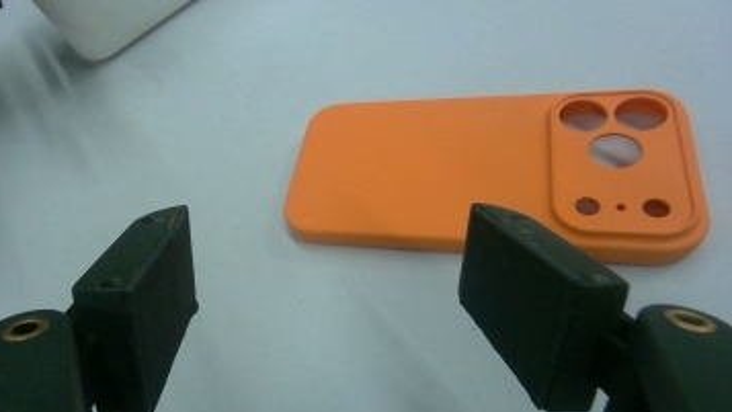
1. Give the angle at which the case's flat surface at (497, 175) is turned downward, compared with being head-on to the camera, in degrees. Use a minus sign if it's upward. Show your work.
Normal (right, down, forward): x=-0.18, y=-0.57, z=-0.80
Result: -38
